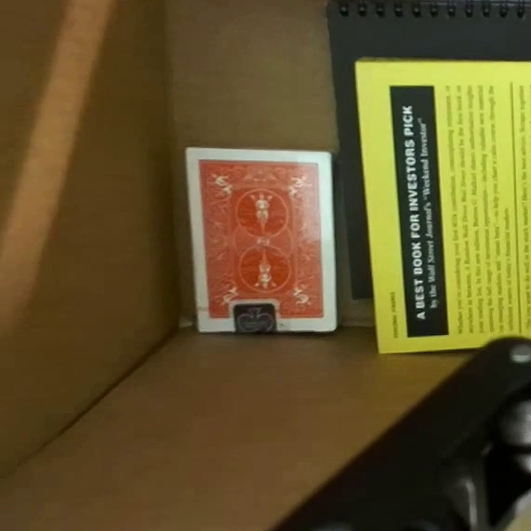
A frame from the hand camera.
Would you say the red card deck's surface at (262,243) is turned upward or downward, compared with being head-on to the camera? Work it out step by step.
Normal (right, down, forward): (-0.25, 0.22, -0.94)
Result: Down
